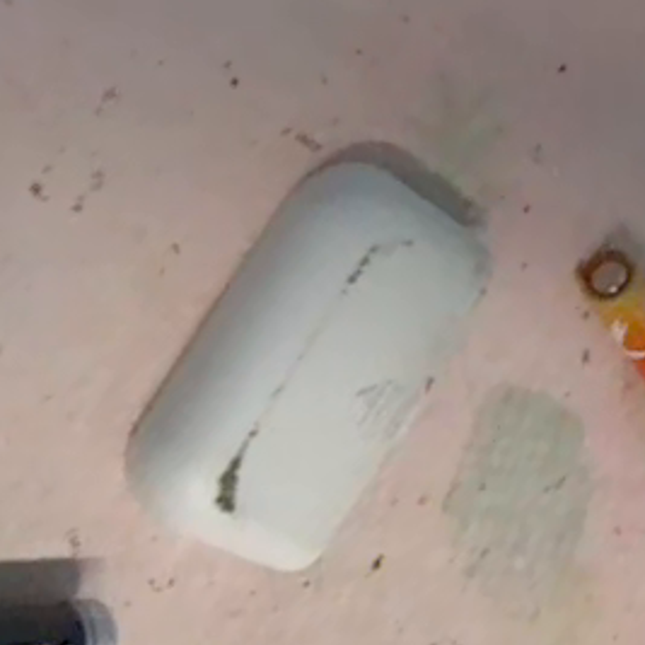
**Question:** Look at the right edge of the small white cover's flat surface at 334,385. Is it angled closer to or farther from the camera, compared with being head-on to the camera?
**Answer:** farther from the camera

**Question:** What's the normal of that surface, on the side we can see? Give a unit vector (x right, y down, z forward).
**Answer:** [0.57, 0.39, -0.72]

